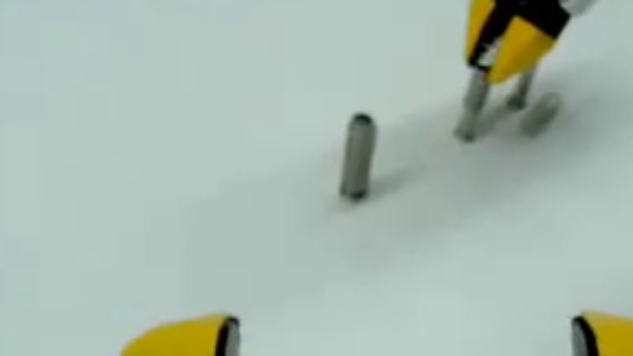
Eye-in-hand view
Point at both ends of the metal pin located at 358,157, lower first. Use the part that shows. 352,200 and 364,113
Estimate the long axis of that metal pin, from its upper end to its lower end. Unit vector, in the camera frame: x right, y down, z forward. [-0.04, 0.69, 0.72]
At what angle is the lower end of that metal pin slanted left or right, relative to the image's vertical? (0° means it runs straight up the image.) 8 deg left
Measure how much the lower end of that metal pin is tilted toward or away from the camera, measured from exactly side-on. 43 deg away
